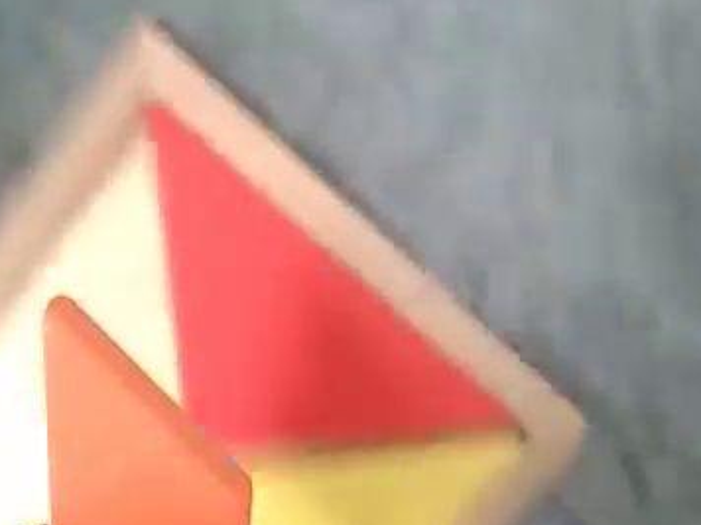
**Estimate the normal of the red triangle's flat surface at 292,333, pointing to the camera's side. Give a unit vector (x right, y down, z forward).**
x=0.20, y=0.00, z=-0.98

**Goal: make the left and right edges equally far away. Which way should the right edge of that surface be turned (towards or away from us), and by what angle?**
Turn it towards us by 8°.

